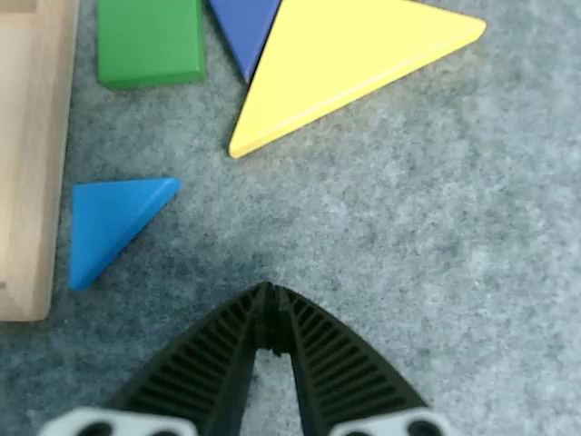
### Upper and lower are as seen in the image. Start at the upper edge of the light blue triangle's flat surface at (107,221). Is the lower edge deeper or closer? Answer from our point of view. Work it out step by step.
Normal (right, down, forward): x=-0.02, y=-0.14, z=-0.99
Result: closer

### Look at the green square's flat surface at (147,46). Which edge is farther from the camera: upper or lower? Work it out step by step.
Normal (right, down, forward): x=-0.04, y=-0.14, z=-0.99
Result: the upper edge

